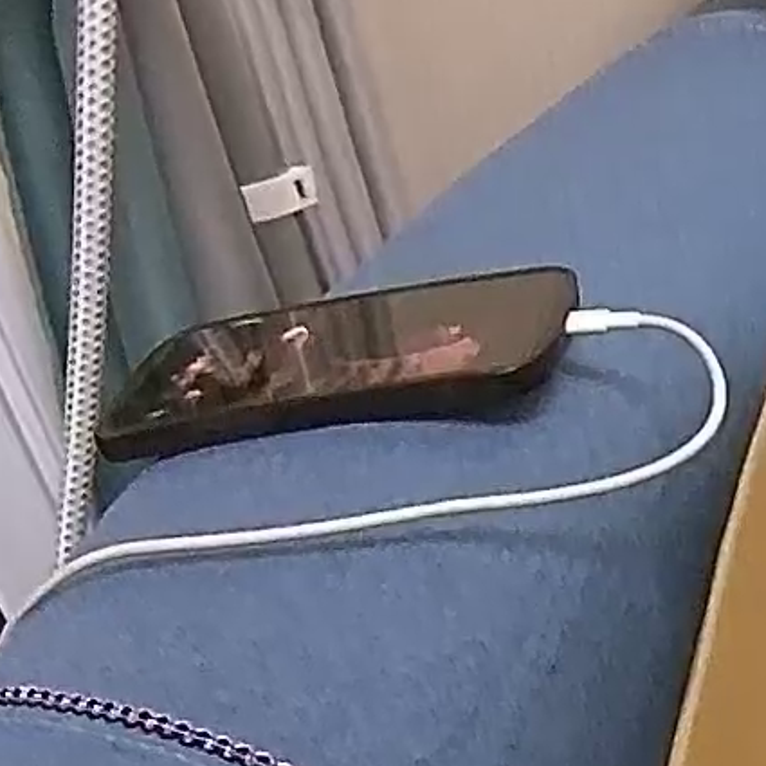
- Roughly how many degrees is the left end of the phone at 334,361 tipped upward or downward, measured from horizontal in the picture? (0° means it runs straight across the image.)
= 10° down.
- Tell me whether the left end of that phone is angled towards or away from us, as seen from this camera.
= Away.
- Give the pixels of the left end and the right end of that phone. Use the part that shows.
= 93,409 and 580,326
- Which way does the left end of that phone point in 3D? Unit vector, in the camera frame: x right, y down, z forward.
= [-0.93, 0.11, 0.35]
